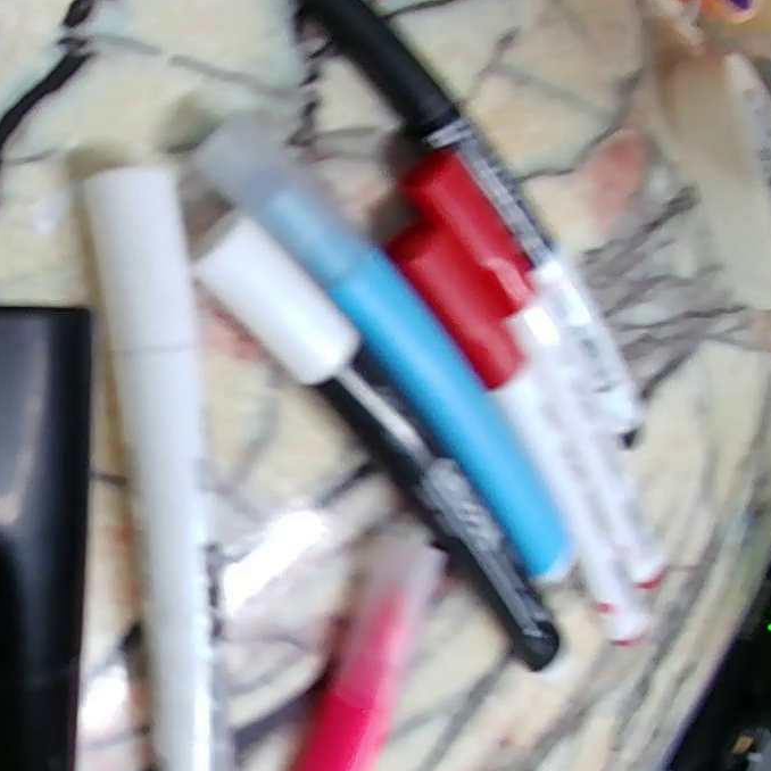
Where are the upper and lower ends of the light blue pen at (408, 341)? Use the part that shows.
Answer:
(215, 132) and (564, 577)
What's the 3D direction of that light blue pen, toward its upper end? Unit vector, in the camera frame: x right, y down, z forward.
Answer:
[-0.58, -0.68, -0.45]
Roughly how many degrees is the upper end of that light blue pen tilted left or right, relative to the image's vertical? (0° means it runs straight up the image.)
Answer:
38° left.
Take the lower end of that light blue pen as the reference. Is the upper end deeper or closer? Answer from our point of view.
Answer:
Closer.
